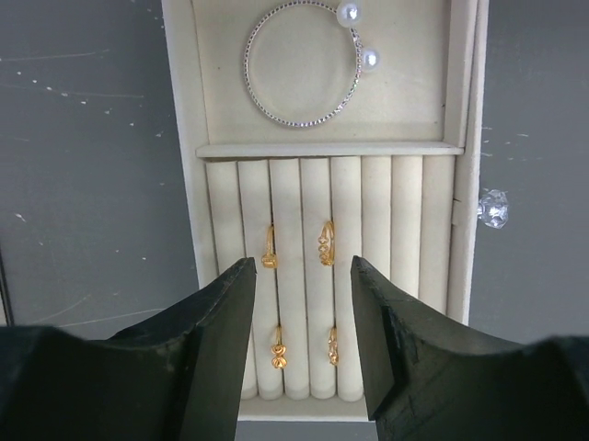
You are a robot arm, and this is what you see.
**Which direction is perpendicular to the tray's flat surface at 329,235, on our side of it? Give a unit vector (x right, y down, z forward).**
[-0.09, 0.25, -0.96]

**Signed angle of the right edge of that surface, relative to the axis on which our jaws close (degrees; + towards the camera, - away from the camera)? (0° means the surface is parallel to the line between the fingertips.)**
4

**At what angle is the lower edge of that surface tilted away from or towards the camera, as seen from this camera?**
away by 17 deg

